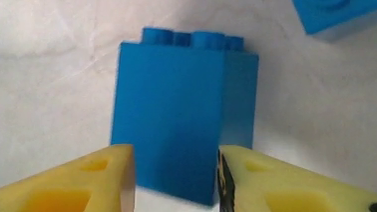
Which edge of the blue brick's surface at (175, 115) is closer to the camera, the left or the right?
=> right
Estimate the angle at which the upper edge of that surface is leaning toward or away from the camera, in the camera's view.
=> 5° toward
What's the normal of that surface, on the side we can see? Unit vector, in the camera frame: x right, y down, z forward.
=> [-0.43, 0.07, -0.90]
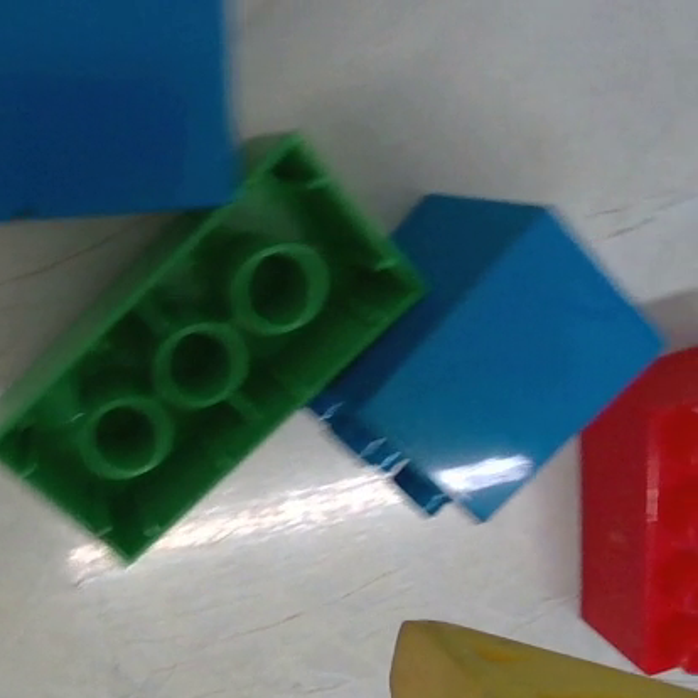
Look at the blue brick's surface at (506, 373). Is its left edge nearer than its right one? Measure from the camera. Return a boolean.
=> true
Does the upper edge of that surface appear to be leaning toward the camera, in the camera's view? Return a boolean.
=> true
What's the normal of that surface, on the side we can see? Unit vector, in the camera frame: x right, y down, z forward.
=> [0.38, 0.27, -0.89]
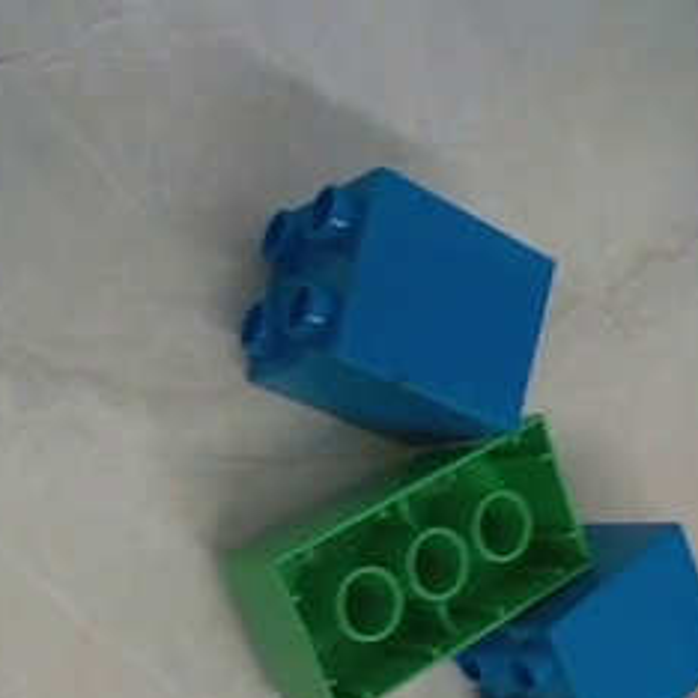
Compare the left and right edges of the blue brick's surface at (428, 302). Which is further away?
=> right
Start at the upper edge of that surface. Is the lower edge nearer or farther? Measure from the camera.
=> nearer
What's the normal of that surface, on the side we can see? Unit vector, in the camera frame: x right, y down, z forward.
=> [0.50, -0.13, -0.85]
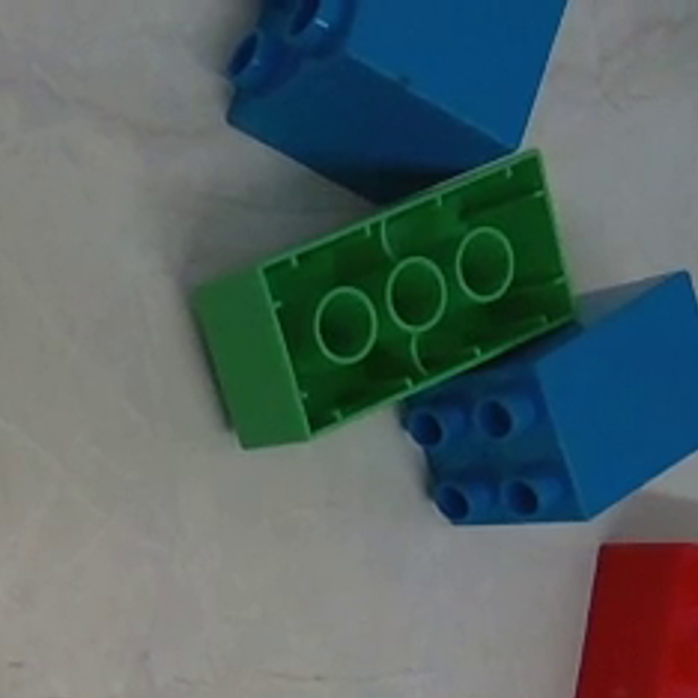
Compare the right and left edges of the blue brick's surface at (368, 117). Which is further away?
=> left
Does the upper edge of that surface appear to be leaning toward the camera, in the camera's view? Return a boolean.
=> true
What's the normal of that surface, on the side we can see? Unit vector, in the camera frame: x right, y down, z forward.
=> [-0.23, 0.90, -0.38]
